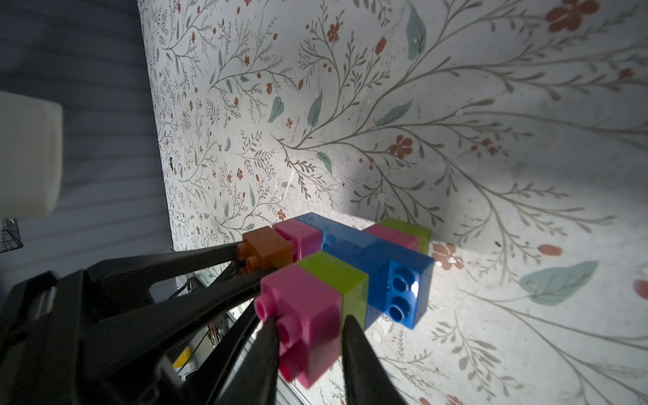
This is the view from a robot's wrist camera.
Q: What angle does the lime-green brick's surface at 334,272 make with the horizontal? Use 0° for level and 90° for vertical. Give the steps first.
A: Normal (right, down, forward): [0.04, -0.95, -0.30]
Up: [-0.67, 0.19, -0.72]
Result: 89 degrees
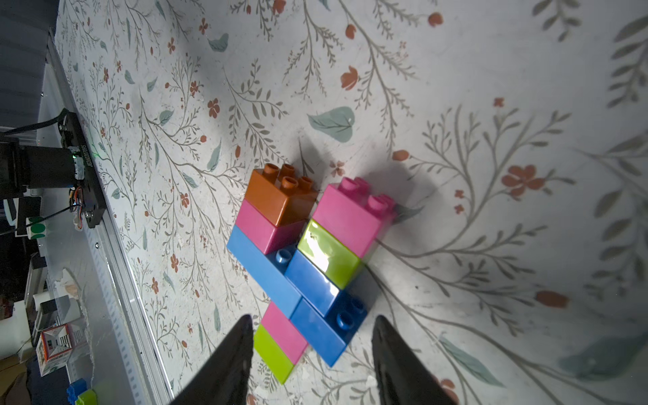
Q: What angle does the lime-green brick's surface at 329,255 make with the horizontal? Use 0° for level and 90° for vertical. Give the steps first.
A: Normal (right, down, forward): [-0.50, 0.08, -0.86]
Up: [-0.49, 0.09, -0.87]
Result: 1 degree
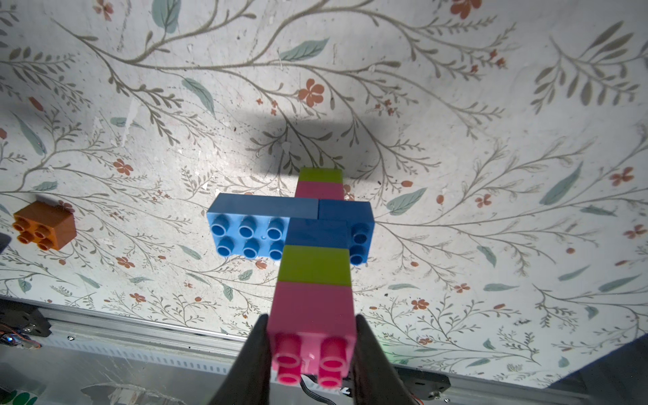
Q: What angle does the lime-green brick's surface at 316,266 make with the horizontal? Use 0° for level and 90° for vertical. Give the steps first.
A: Normal (right, down, forward): [0.08, -0.80, -0.59]
Up: [-0.03, 0.57, -0.82]
Result: 89 degrees
